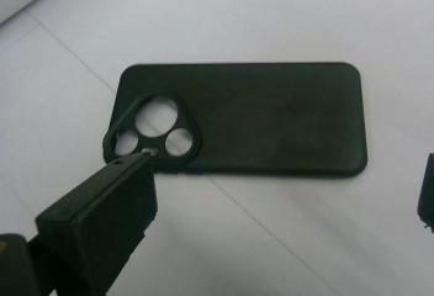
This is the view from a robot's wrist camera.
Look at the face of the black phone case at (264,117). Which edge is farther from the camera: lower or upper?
the upper edge

